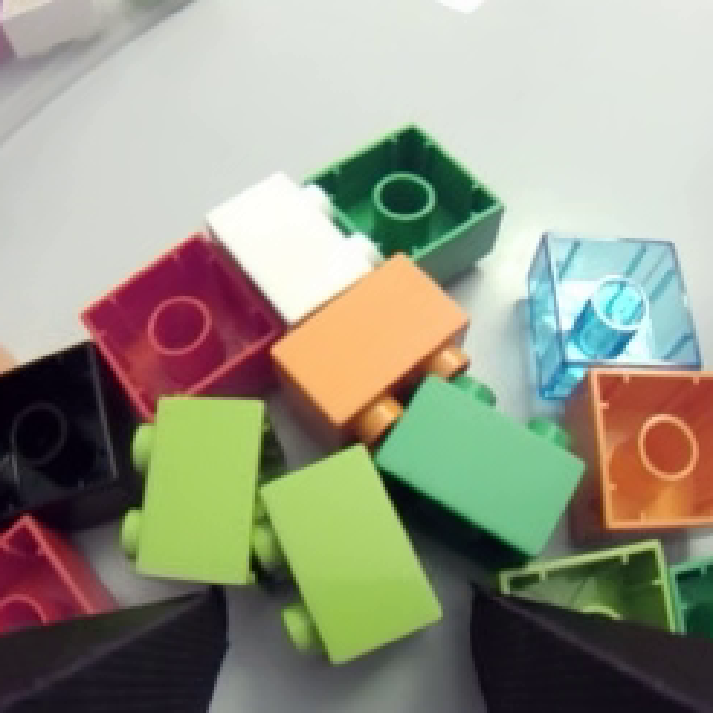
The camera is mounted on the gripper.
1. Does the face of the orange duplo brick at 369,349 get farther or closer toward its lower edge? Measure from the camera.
closer
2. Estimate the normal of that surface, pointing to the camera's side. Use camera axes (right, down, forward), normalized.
[-0.01, -0.41, -0.91]
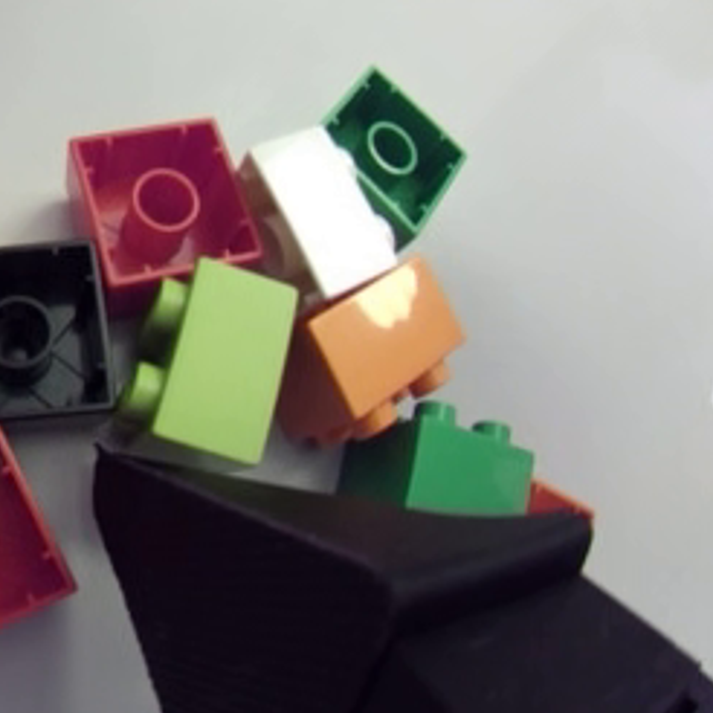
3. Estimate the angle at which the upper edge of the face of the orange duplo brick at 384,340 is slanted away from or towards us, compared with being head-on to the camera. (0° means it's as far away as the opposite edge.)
away from us by 17°
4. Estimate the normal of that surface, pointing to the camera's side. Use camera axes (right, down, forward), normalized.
[0.47, -0.23, -0.85]
